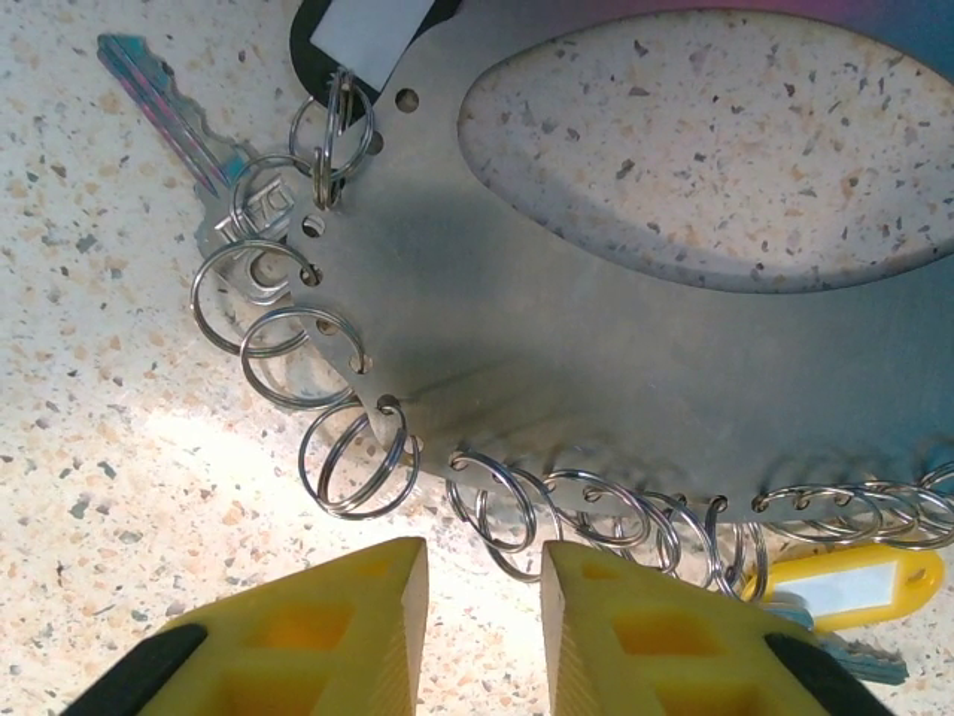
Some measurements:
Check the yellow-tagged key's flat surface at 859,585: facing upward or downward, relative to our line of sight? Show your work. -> Normal (right, down, forward): (0.06, 0.22, -0.97)
Result: down
